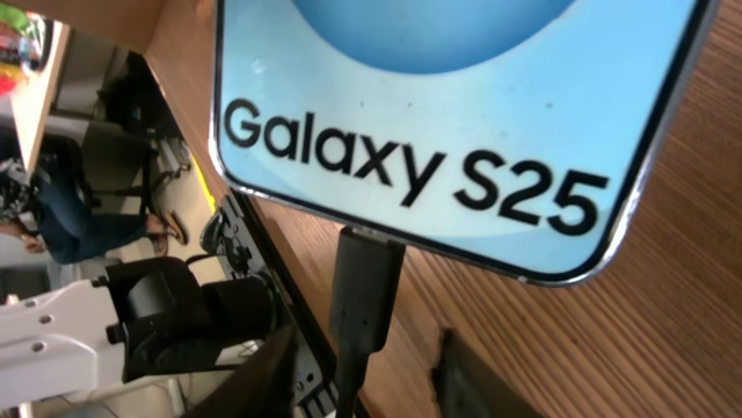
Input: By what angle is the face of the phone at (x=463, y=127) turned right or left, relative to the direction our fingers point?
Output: left by 22°
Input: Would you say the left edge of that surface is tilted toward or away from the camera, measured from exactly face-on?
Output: away
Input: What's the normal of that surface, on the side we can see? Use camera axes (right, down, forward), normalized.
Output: (-0.37, 0.18, -0.91)
